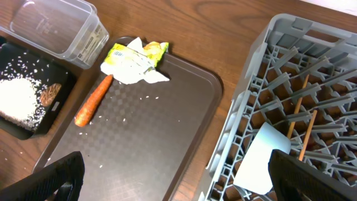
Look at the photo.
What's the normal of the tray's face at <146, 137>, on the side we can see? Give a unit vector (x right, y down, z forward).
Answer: (-0.07, -0.20, -0.98)
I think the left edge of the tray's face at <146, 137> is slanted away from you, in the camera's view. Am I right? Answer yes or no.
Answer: yes
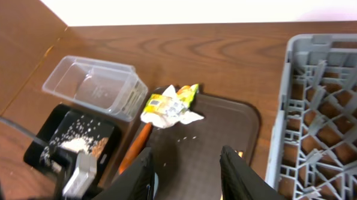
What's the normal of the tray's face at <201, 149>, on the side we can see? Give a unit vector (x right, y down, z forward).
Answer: (-0.37, -0.44, -0.82)
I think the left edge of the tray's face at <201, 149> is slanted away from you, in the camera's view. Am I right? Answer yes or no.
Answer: yes
